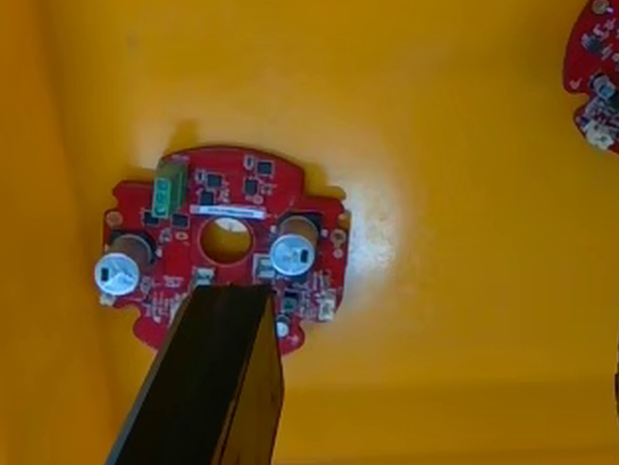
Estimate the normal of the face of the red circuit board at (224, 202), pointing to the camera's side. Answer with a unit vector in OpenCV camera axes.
[-0.11, 0.50, -0.86]
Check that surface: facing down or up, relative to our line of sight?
Down.
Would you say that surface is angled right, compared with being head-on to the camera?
No.
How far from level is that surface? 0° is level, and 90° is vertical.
7°.
